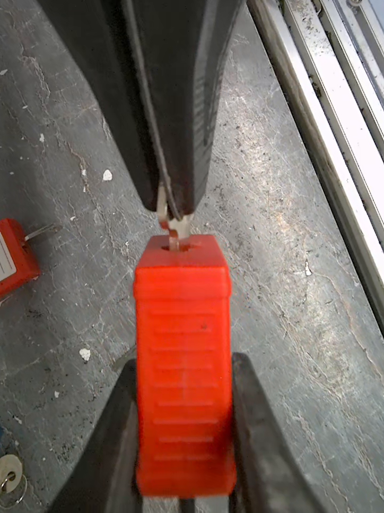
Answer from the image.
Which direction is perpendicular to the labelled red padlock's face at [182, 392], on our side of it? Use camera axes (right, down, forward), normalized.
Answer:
x=0.04, y=0.26, z=-0.97
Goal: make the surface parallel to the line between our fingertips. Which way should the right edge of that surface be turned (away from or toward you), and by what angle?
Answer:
turn it toward me by 1°
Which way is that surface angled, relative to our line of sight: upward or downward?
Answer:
down
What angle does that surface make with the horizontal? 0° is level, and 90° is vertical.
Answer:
17°
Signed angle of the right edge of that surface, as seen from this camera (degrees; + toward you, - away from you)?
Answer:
-1
